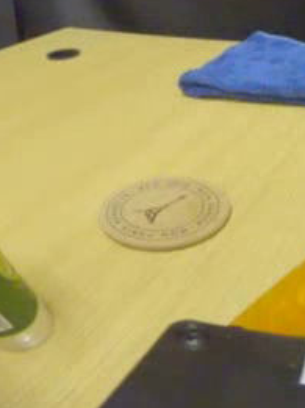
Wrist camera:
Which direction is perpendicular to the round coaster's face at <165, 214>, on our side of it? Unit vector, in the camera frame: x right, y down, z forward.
(-0.20, -0.81, -0.55)
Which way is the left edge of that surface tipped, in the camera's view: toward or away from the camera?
away from the camera
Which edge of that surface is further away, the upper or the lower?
the upper edge
